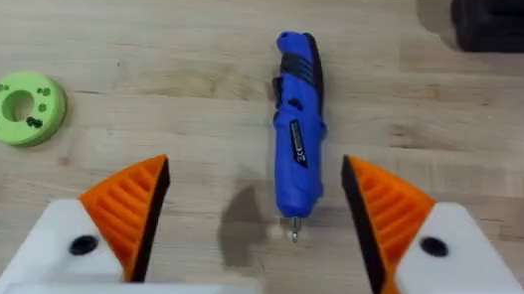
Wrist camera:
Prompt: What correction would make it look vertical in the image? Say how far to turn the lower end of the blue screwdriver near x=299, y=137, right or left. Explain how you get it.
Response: Ends: lower x=298, y=241; upper x=300, y=31
Result: 0°

